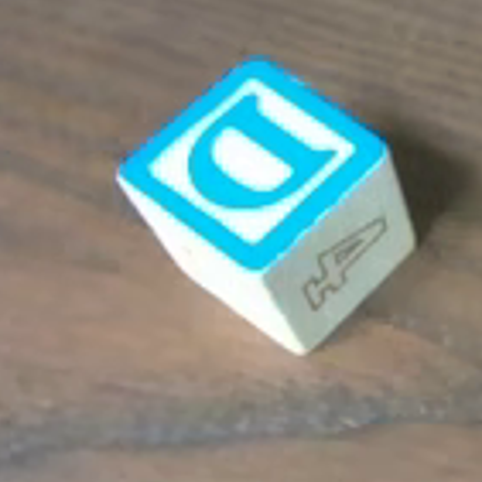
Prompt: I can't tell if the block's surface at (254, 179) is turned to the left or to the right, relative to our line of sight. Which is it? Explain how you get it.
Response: Normal (right, down, forward): x=-0.26, y=-0.46, z=-0.85
Result: left

